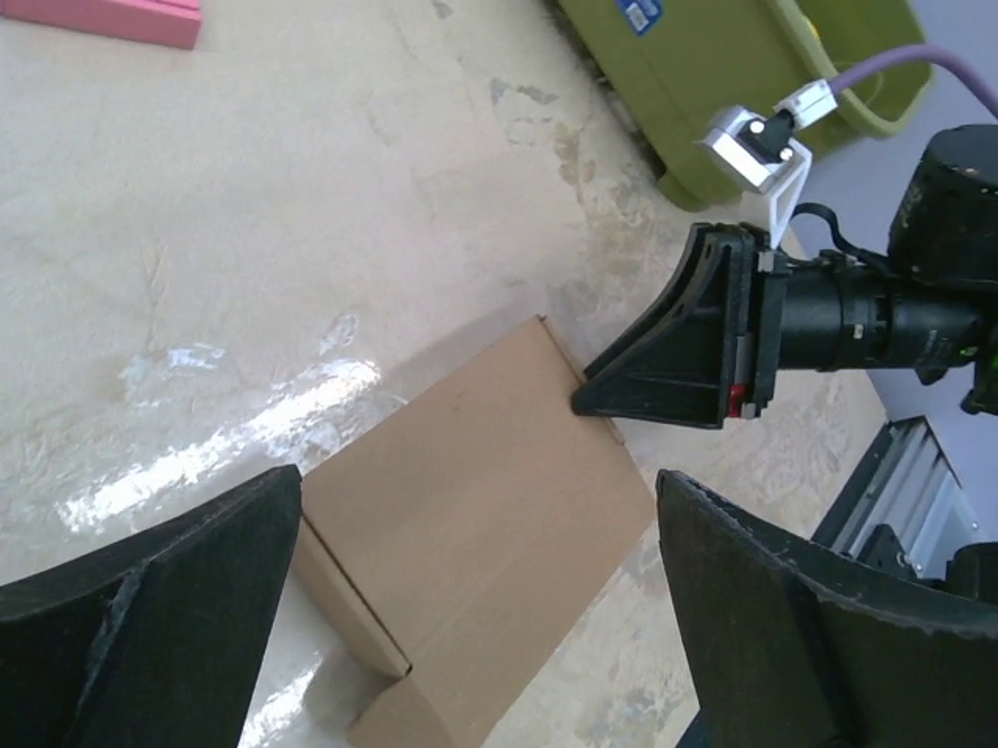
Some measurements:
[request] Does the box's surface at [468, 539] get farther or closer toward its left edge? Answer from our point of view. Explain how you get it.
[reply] Normal (right, down, forward): [0.55, -0.27, -0.79]
Result: closer
